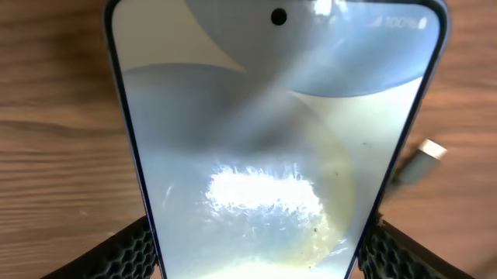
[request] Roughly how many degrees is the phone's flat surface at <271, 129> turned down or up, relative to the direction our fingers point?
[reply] 2 degrees up
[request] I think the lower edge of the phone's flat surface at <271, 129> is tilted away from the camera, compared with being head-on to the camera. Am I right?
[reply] yes
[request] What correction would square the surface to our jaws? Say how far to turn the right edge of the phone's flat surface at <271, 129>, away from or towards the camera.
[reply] turn it 1 degree towards the camera
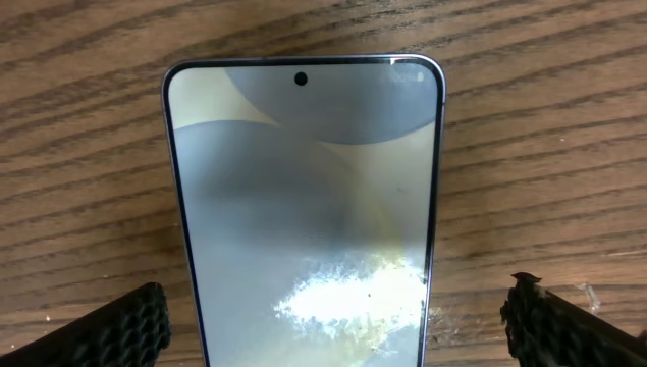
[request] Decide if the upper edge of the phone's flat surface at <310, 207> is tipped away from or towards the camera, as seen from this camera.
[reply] towards
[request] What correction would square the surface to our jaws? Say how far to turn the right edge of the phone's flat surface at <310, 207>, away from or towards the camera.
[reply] 0 degrees
